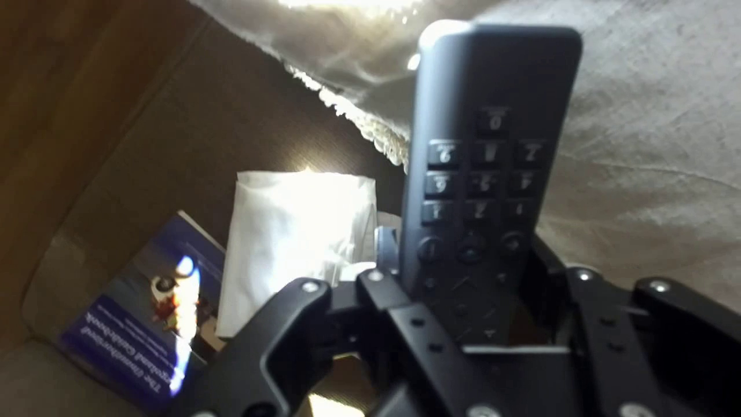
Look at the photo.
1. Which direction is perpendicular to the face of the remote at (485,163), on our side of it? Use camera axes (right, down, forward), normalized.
x=0.05, y=0.46, z=-0.89
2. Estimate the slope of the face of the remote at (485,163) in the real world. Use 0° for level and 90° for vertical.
21°
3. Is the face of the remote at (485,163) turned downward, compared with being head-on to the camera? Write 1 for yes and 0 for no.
1
